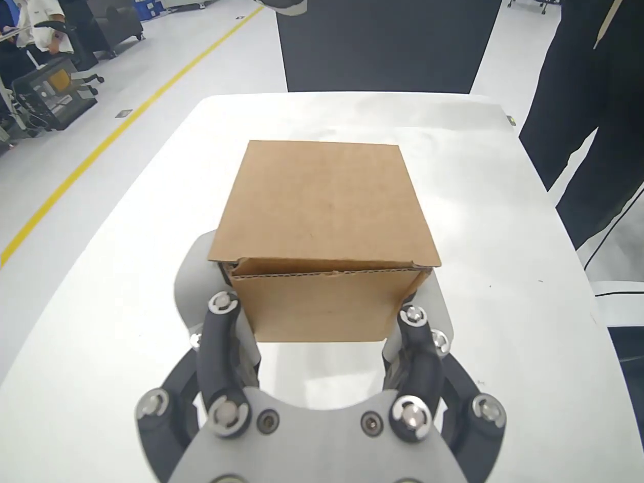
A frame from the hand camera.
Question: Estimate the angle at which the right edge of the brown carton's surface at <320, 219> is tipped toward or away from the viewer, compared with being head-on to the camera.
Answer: away by 3°

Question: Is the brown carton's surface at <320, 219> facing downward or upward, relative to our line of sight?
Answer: up

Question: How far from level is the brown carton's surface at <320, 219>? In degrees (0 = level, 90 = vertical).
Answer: 8°

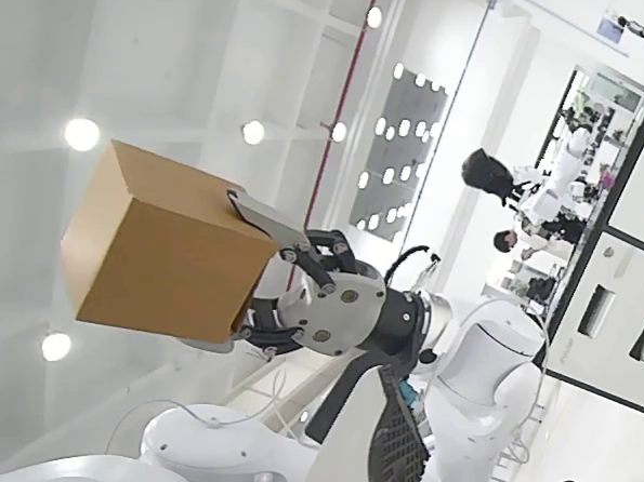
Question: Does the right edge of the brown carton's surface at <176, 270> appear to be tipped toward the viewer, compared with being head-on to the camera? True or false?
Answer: false

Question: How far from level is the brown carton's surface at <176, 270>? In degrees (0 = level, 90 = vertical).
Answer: 42°

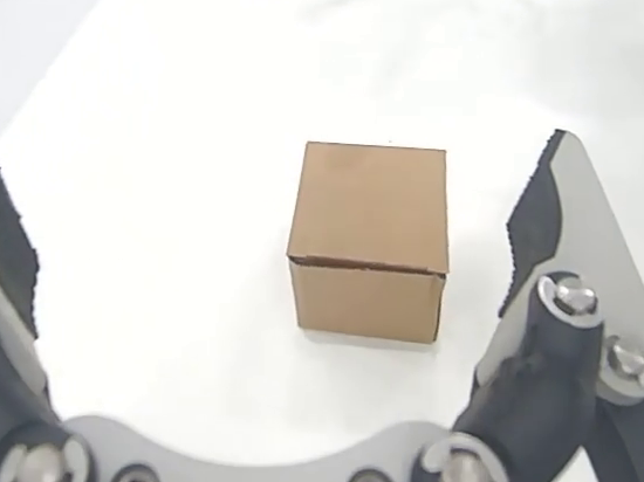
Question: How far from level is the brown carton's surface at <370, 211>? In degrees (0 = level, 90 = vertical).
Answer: 1°

